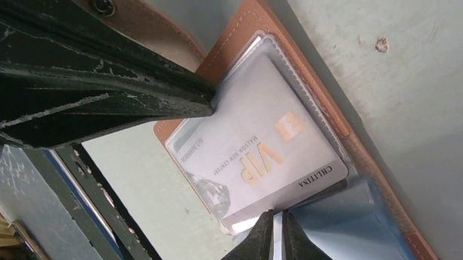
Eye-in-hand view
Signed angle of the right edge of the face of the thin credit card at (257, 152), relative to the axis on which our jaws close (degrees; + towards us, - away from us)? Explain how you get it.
Normal (right, down, forward): (-0.62, 0.32, -0.72)
Line between the fingertips: (0.99, -0.01, -0.14)
Result: 31

